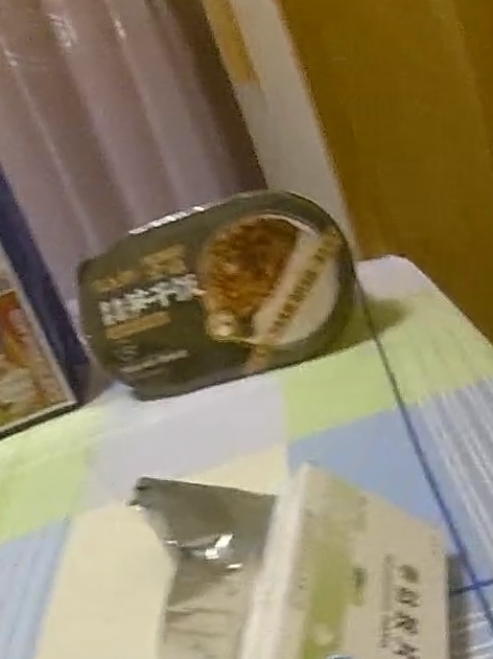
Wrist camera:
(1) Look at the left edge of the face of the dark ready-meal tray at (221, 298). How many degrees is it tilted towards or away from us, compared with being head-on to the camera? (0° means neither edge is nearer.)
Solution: Away from us by 13 degrees.
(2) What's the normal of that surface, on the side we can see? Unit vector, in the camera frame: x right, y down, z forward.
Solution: [-0.20, 0.14, -0.97]
